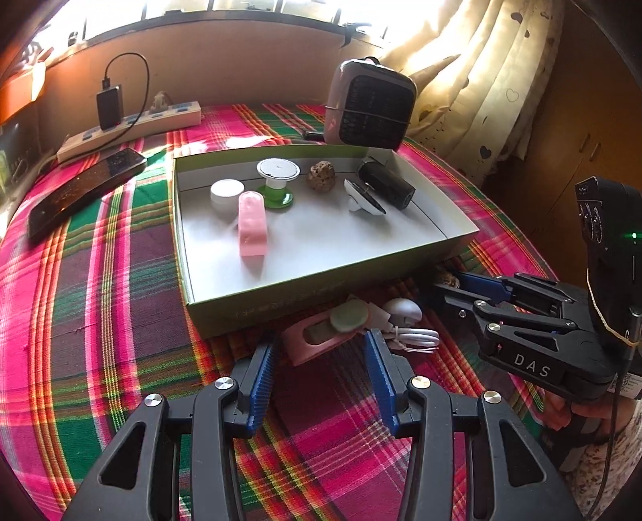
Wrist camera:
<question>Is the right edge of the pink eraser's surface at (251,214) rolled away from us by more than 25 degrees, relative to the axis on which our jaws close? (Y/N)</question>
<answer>N</answer>
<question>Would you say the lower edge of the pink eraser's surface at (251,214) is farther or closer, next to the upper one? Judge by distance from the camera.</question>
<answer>Closer</answer>
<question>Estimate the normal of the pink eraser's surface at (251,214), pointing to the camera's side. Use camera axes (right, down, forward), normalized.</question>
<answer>x=0.29, y=-0.57, z=-0.77</answer>
